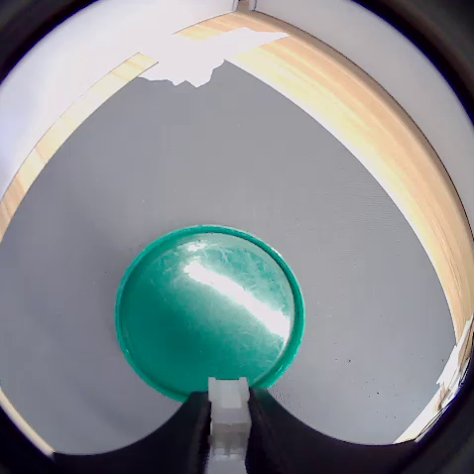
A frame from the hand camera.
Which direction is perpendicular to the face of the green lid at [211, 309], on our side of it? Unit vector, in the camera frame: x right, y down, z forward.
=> [0.07, -0.13, -0.99]
